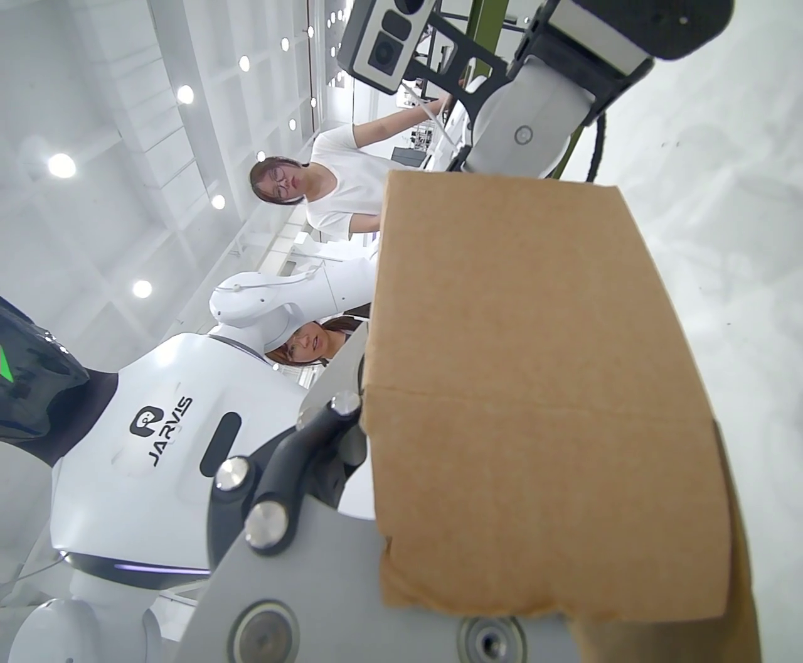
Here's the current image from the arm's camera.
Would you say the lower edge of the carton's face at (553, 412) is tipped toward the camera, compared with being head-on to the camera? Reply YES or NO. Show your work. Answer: Normal (right, down, forward): x=0.06, y=-0.45, z=-0.89
Result: YES
